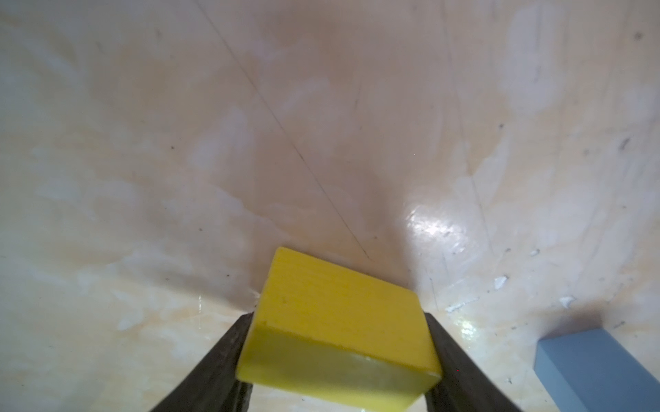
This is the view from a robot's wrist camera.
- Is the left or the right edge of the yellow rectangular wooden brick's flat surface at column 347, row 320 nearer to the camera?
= the left edge
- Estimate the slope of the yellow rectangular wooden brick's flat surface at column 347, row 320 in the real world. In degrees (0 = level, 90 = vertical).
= 83°
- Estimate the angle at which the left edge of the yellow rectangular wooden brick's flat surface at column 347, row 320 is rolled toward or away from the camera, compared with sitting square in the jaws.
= toward the camera by 22°
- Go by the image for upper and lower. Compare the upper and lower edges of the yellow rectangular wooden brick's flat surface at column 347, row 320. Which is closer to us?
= the lower edge
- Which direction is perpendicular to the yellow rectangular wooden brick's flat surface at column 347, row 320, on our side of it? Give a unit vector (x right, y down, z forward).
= [0.36, -0.73, -0.58]
